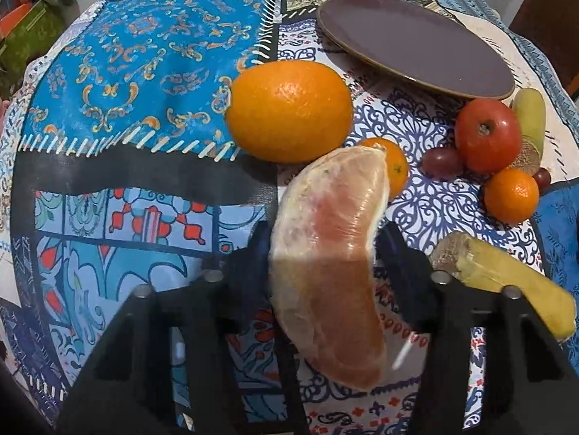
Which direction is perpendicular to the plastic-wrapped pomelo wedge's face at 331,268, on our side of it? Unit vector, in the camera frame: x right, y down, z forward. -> x=-0.25, y=-0.20, z=-0.95
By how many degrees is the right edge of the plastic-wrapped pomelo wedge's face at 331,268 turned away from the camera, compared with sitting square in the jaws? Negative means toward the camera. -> -7
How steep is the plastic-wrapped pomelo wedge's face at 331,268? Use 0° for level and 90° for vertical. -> 16°.
